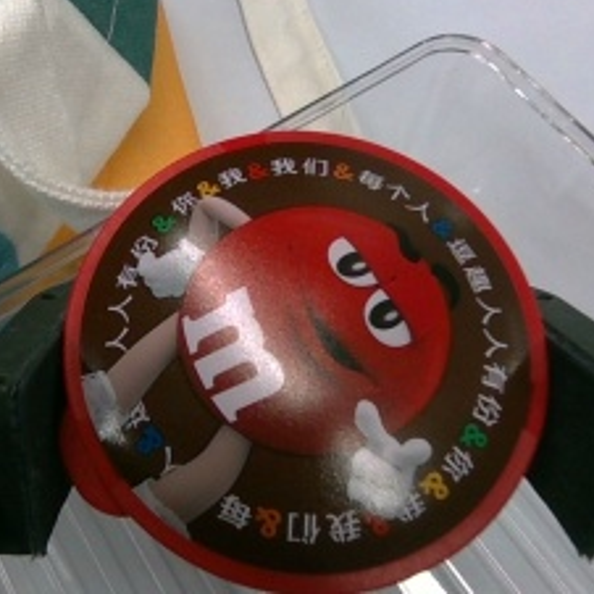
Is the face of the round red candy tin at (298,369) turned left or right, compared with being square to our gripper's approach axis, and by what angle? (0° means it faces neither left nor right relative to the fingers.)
0°
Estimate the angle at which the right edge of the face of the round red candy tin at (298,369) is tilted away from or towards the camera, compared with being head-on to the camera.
6° away
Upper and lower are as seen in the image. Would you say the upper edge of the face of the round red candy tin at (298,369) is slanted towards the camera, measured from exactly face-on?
no
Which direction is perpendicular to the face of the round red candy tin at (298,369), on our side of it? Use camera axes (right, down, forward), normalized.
x=0.11, y=-0.29, z=-0.95
